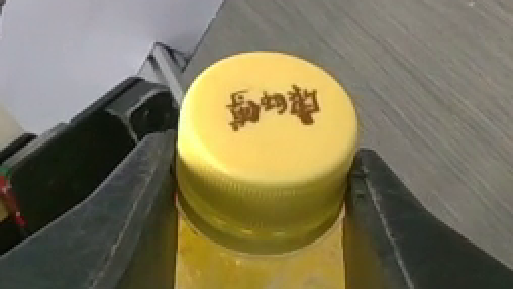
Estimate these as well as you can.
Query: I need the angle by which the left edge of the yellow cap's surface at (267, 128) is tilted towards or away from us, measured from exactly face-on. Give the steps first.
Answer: Normal (right, down, forward): [0.07, -0.58, -0.81]
Result: Towards by 6°
